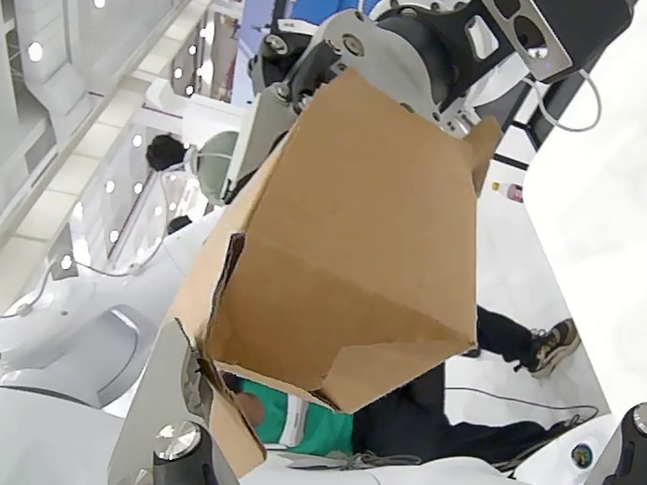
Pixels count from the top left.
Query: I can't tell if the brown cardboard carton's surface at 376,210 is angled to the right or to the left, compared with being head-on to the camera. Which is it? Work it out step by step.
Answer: Normal (right, down, forward): [0.36, -0.56, -0.74]
Result: right
